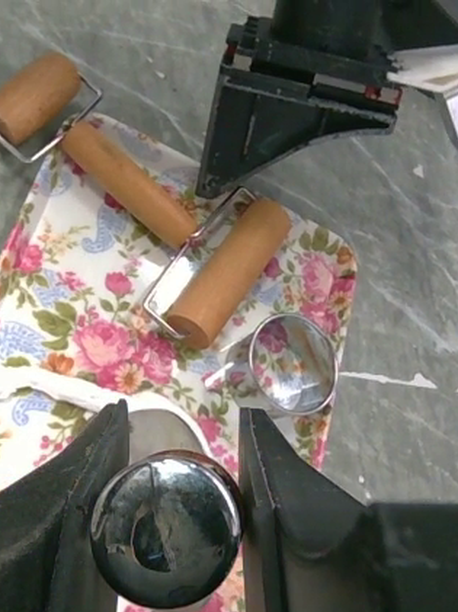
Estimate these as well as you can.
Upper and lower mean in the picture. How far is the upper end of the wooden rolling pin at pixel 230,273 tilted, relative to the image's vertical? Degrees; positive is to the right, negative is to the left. 35
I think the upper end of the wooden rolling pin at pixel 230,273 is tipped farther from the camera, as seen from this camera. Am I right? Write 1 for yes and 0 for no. 1
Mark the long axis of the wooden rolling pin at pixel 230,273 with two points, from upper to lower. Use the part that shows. 278,204 and 183,341
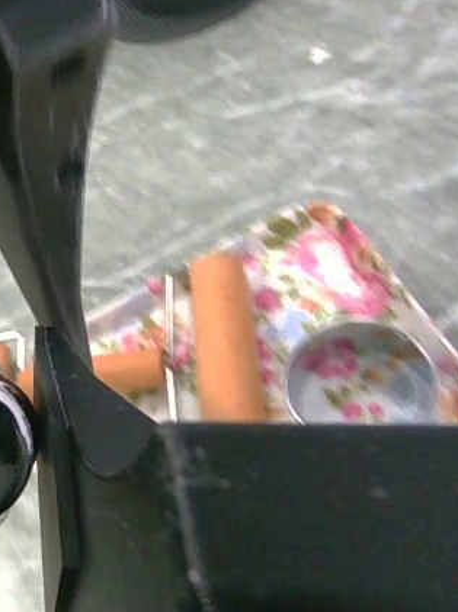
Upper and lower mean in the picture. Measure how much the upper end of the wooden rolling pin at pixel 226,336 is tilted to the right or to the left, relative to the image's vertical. to the left by 4 degrees
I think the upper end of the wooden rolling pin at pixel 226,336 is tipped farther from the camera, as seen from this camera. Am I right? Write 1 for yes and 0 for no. 1
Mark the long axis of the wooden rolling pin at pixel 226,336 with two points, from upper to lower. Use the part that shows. 220,253 and 231,422
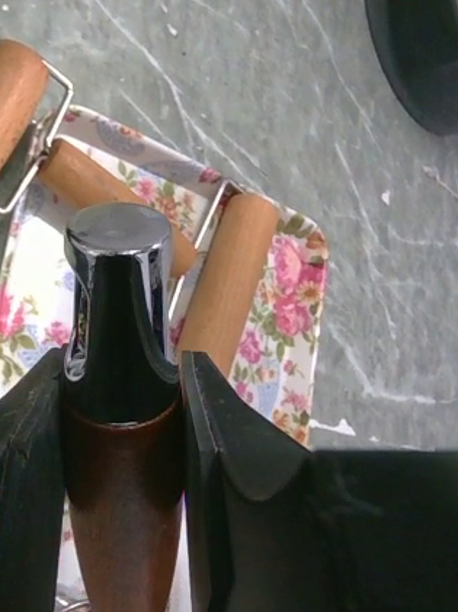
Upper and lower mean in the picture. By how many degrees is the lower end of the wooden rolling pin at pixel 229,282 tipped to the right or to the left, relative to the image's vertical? to the left by 18 degrees
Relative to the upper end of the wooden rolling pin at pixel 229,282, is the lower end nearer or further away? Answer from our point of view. nearer
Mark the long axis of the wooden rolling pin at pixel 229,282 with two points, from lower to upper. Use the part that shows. 201,367 and 257,195
